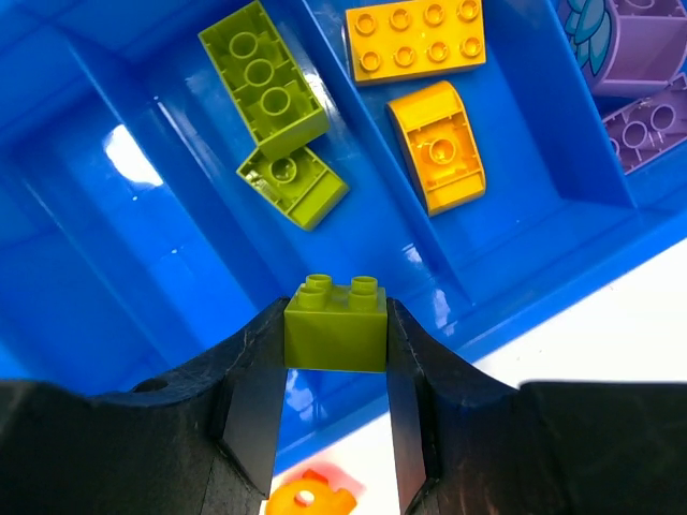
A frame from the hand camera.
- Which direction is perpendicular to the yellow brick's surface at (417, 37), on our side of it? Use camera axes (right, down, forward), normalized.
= (0.07, 0.21, -0.98)
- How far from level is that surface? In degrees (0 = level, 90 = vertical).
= 3 degrees
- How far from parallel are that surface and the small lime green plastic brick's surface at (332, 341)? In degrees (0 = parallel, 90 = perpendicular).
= 9 degrees
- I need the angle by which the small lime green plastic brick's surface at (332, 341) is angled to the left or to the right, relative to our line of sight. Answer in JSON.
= {"direction": "left", "degrees": 7}
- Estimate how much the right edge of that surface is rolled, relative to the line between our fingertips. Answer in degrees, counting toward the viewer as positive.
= 3
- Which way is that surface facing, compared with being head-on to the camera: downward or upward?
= Down
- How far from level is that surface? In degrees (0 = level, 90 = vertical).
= 8 degrees
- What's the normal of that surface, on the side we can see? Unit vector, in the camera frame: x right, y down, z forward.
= (-0.08, 0.25, -0.97)
